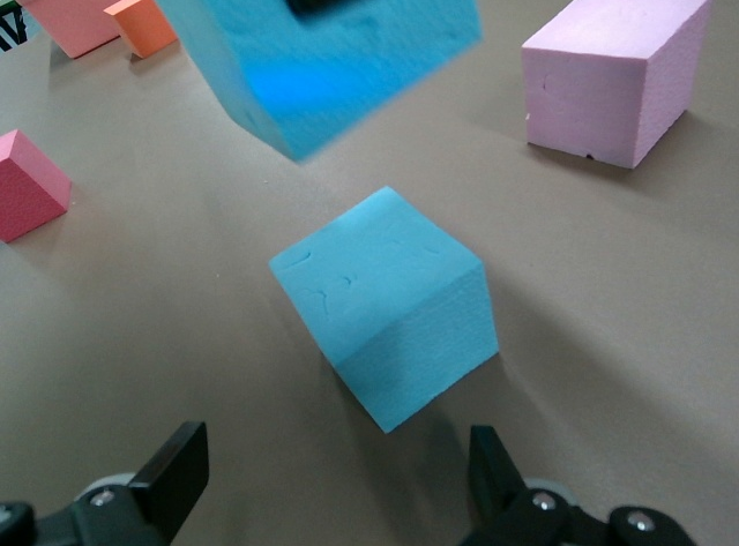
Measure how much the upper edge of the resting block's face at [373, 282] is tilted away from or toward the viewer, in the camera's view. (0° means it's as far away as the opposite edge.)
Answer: away by 39 degrees
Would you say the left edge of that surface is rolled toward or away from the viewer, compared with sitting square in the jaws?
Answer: away
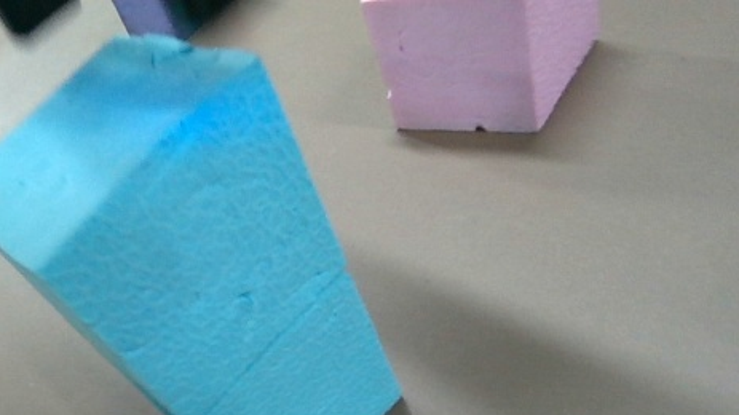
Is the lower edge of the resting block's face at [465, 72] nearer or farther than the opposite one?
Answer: farther
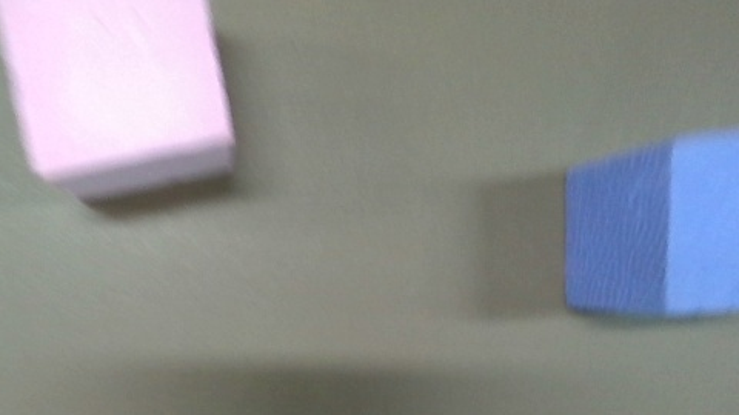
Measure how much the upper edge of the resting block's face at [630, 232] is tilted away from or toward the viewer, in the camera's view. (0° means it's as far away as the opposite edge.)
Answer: toward by 3 degrees
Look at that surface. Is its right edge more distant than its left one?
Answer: no
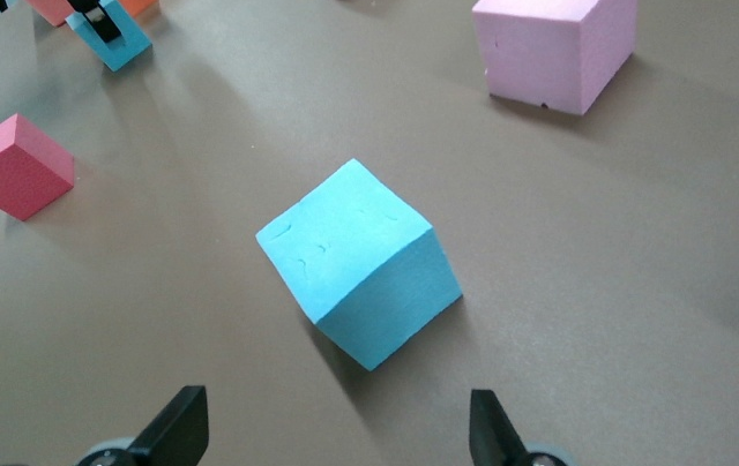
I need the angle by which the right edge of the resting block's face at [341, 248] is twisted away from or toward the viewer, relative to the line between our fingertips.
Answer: toward by 19 degrees
